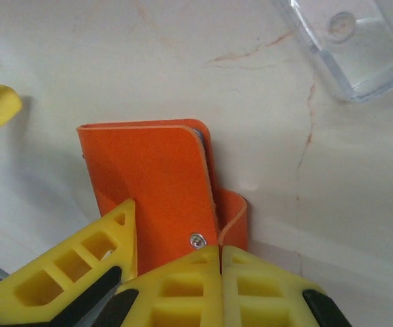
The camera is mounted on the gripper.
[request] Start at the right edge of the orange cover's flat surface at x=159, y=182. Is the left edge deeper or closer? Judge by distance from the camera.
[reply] deeper
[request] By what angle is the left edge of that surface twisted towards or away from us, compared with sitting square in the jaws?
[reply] 27 deg away from us
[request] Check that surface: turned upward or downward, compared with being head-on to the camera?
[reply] downward
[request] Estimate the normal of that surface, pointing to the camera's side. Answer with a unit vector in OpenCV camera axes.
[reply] (-0.52, 0.34, -0.79)
